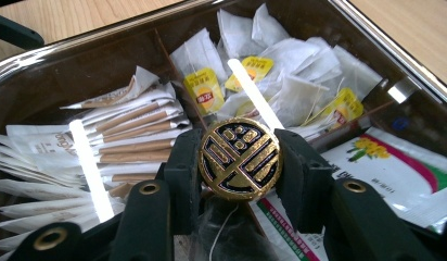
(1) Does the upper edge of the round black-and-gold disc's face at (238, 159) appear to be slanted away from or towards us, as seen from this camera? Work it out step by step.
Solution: Normal (right, down, forward): (-0.07, -0.48, -0.87)
Result: away
